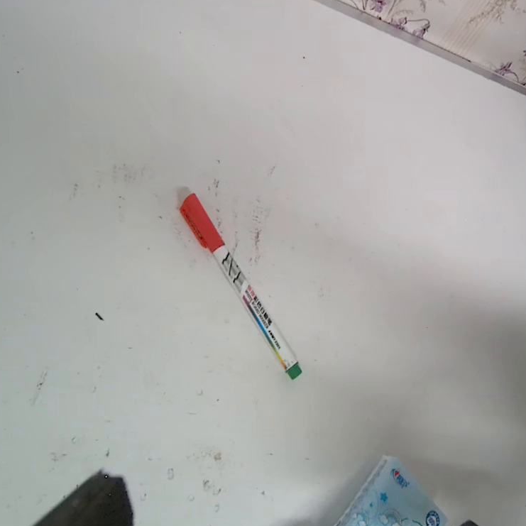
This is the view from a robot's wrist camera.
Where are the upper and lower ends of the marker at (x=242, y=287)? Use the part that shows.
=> (x=185, y=197) and (x=299, y=376)
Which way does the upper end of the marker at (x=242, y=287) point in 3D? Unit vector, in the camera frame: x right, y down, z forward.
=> (-0.56, -0.82, 0.16)
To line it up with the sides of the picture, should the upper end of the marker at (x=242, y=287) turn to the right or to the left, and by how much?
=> Turn it right by 33 degrees.
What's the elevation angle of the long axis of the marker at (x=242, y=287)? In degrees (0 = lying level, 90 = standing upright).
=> 1 degree.
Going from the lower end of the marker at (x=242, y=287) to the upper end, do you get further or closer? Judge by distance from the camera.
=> Further.
